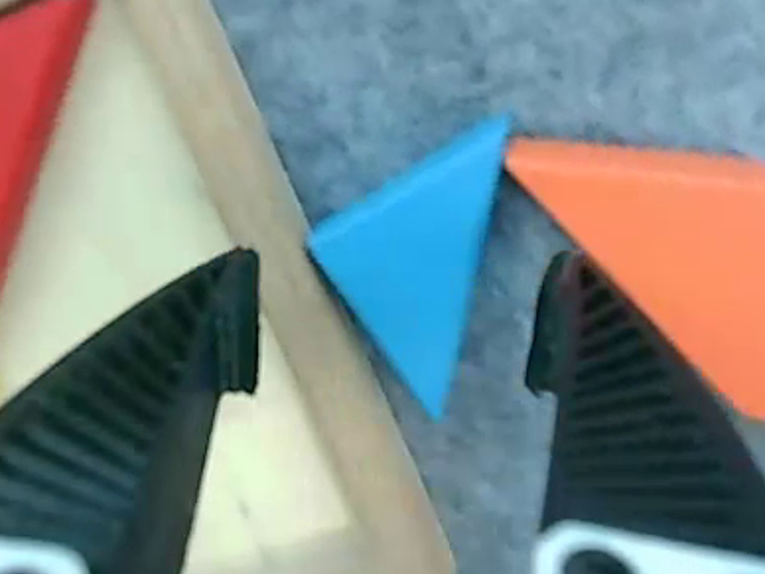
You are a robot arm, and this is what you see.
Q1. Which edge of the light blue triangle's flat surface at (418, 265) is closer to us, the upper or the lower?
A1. Upper.

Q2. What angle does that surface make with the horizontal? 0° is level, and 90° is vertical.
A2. 2 degrees.

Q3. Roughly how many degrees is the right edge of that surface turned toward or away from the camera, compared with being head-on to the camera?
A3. Toward by 4 degrees.

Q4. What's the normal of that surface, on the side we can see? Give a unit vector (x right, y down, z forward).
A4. [-0.11, 0.41, -0.91]

